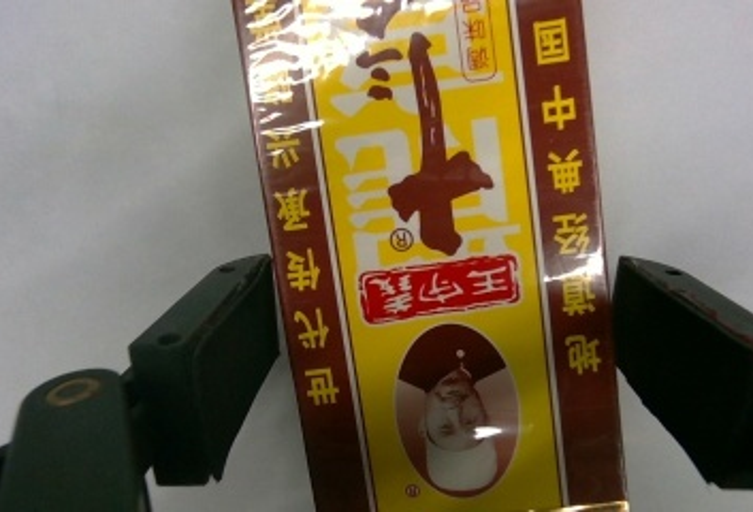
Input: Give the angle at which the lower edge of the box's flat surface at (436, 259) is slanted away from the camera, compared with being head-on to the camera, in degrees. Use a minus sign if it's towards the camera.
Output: 8
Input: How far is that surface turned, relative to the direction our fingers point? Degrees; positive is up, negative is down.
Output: 10
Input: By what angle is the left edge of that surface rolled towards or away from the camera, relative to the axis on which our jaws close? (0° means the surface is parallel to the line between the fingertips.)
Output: 1 deg away from the camera
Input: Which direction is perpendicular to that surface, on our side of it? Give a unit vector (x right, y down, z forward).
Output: [-0.07, 0.13, -0.99]
